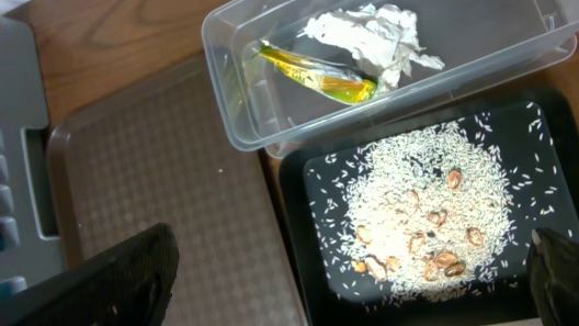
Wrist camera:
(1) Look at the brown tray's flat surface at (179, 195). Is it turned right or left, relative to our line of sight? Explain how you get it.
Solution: Normal (right, down, forward): [-0.40, 0.02, -0.92]
Result: Left.
